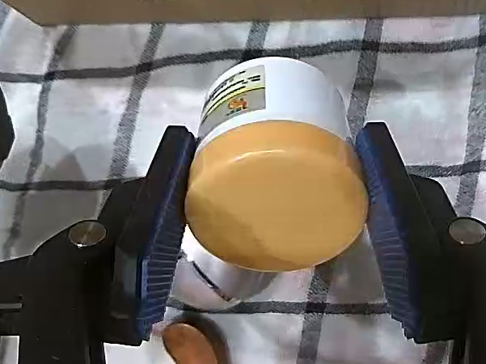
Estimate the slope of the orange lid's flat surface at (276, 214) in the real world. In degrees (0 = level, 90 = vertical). 45°
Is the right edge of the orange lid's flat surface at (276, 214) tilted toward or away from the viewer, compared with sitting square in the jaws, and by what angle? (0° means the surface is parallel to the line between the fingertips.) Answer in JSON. {"direction": "away", "degrees": 1}
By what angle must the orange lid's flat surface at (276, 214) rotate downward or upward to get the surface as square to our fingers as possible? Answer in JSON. {"turn": "up", "degrees": 4}
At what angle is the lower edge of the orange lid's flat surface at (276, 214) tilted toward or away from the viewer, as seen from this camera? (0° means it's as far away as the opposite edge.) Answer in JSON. {"direction": "away", "degrees": 42}
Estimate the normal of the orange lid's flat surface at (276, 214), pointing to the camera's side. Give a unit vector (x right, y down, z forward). x=-0.03, y=0.63, z=-0.78
